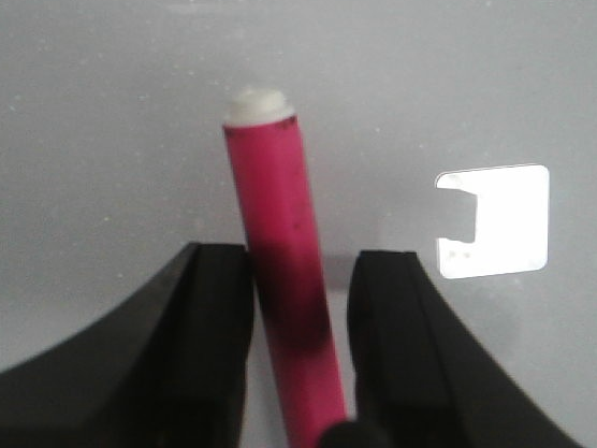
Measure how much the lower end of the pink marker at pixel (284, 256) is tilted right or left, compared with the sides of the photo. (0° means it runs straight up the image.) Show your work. Ends: lower (318, 446); upper (253, 88)
Result: 10 degrees right
